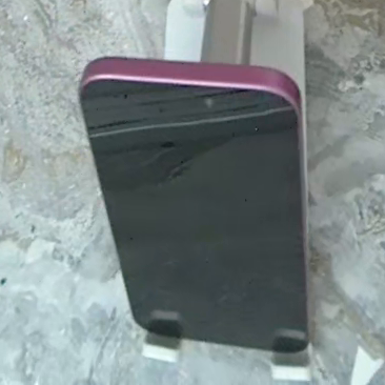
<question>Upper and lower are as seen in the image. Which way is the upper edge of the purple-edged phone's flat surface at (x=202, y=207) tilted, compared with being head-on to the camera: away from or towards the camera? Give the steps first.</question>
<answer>Normal (right, down, forward): x=-0.15, y=0.84, z=-0.51
Result: Towards the camera</answer>
